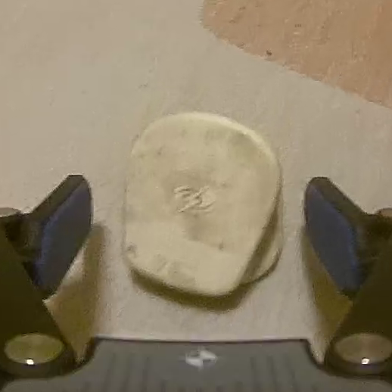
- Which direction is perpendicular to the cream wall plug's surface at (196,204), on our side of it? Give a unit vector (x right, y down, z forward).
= x=-0.24, y=0.10, z=-0.97
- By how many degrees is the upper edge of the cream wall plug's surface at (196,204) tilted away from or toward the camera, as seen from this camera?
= toward by 7°
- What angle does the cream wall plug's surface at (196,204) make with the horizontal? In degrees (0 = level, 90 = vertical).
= 42°
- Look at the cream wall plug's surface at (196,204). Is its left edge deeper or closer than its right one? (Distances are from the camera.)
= deeper
